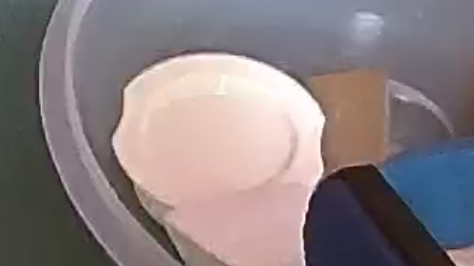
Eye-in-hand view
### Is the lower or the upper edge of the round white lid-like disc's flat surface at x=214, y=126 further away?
upper

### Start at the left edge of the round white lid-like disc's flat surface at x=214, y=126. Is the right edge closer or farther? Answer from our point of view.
farther

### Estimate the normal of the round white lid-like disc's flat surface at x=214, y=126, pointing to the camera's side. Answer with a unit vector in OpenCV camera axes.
[0.15, -0.68, -0.72]

